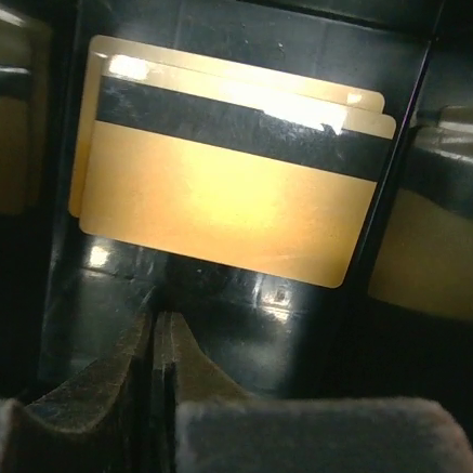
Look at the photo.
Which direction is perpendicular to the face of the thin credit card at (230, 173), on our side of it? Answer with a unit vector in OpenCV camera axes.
[0.06, 0.26, -0.96]
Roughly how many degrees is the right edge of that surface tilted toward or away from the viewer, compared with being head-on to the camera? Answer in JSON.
{"direction": "away", "degrees": 3}
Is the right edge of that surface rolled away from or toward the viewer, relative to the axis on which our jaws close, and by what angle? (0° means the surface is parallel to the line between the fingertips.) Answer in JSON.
{"direction": "toward", "degrees": 4}
